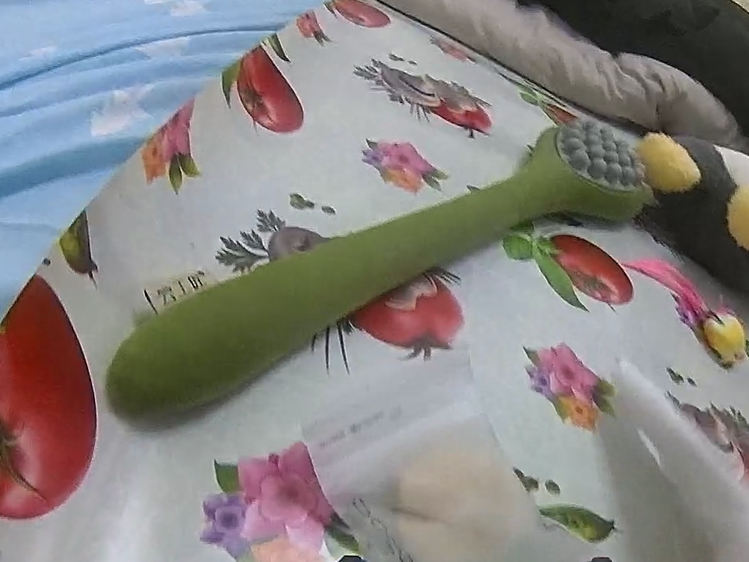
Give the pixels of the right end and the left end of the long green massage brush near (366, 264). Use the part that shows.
(635, 149) and (114, 408)

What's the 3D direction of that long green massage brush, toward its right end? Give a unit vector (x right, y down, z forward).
x=0.63, y=-0.33, z=0.70

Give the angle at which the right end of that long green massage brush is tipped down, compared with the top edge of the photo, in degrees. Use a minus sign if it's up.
-26

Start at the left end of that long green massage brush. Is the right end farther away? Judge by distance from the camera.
yes

